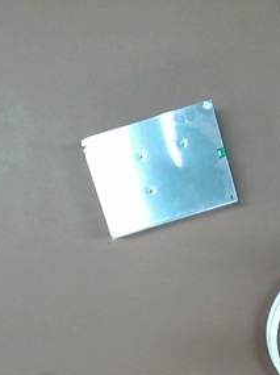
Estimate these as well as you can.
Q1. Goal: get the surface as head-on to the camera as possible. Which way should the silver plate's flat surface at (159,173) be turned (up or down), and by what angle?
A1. Turn it down by 3 degrees

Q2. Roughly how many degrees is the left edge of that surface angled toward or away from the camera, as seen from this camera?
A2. Away by 2 degrees

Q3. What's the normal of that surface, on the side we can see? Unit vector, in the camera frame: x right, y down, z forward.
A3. x=-0.07, y=-0.02, z=-1.00

